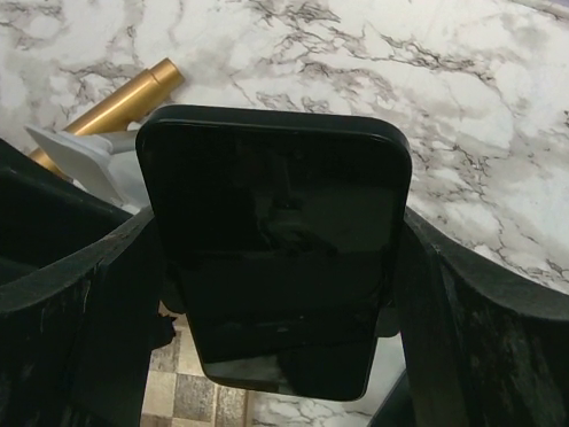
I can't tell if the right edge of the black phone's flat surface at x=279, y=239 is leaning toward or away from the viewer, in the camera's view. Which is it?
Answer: Toward.
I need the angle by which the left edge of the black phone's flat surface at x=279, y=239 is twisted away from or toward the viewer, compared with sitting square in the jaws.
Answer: Away by 7°.
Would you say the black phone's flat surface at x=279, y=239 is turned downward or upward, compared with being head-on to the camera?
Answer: Down.
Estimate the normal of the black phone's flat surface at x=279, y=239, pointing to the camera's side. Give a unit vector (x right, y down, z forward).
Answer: (-0.14, 0.67, -0.73)
